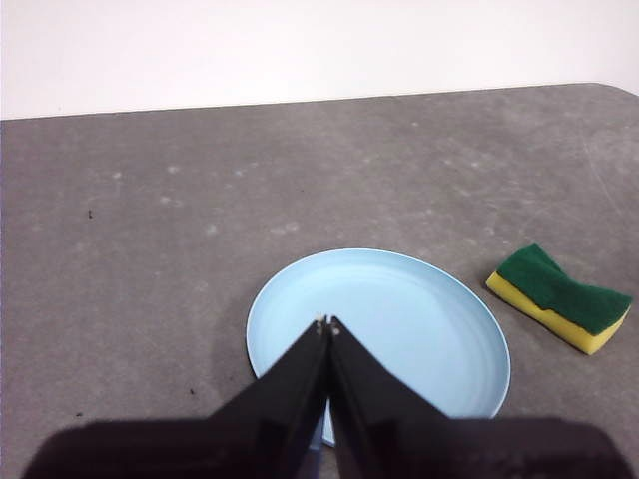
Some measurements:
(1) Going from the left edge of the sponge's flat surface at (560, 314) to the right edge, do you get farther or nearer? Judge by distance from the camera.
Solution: Nearer.
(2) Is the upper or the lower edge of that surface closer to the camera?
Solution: The upper edge.
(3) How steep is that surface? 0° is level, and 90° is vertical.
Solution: 81°.
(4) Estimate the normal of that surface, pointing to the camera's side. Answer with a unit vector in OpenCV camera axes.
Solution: (-0.77, 0.18, -0.61)
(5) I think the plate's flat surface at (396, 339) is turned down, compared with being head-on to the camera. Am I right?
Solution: No.
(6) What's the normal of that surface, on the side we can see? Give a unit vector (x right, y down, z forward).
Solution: (0.06, -0.80, -0.60)
